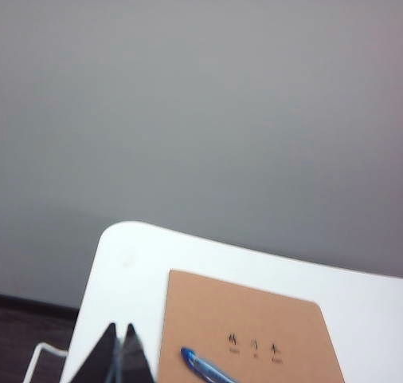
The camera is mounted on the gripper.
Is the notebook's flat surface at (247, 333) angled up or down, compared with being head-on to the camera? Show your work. Normal (right, down, forward): [0.26, -0.84, -0.48]
Result: Up
